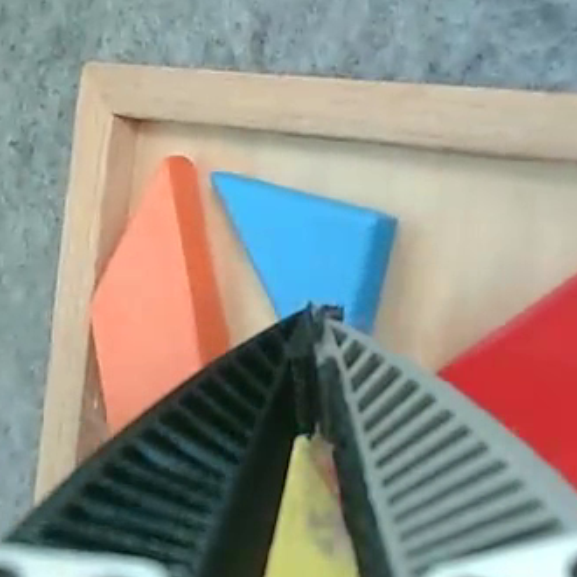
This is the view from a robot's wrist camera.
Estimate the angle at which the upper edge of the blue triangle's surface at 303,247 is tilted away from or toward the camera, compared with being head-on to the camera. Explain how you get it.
Normal (right, down, forward): x=-0.55, y=0.04, z=-0.84
Result: 0°
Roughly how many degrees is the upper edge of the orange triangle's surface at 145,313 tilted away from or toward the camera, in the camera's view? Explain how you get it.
Normal (right, down, forward): x=-0.56, y=0.04, z=-0.83
Result: 4° toward
